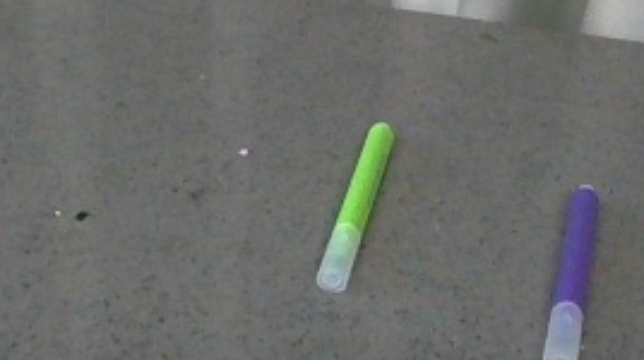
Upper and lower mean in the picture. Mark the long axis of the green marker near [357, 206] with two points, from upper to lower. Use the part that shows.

[386, 123] and [327, 290]

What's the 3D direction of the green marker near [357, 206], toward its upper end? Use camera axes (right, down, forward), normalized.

x=0.25, y=-0.60, z=0.76

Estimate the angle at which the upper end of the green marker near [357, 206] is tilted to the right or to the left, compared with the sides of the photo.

19 degrees right.

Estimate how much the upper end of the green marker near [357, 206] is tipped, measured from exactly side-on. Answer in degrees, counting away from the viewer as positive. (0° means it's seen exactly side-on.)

49

